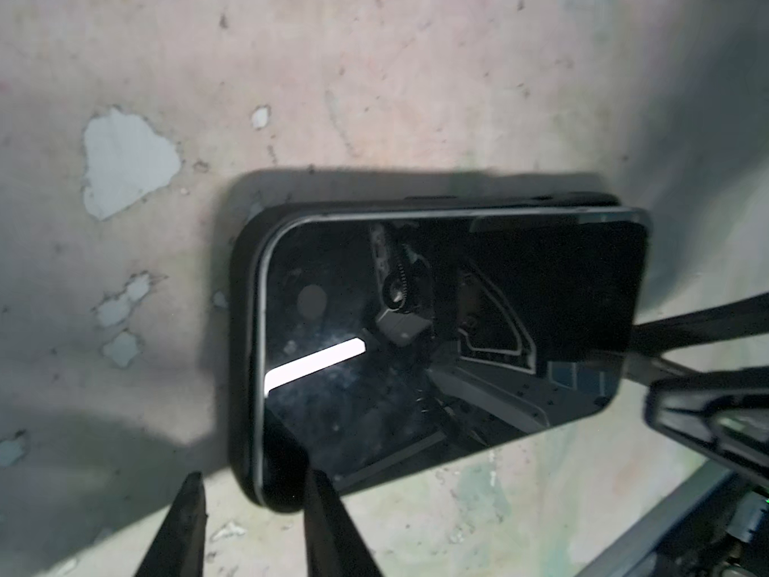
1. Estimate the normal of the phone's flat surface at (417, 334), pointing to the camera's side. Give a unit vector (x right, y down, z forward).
x=0.62, y=0.24, z=-0.75
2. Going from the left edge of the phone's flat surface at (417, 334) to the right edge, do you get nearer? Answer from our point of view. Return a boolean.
false
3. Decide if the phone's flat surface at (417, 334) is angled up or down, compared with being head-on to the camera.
down
